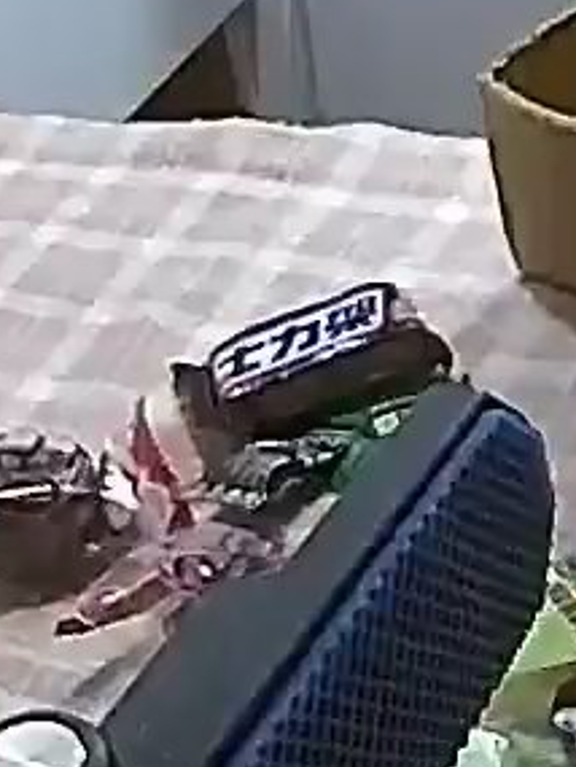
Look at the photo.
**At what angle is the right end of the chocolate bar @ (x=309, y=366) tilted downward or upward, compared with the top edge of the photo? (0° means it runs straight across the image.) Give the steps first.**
Ends: right (x=436, y=318); left (x=183, y=414)
Result: upward by 21°

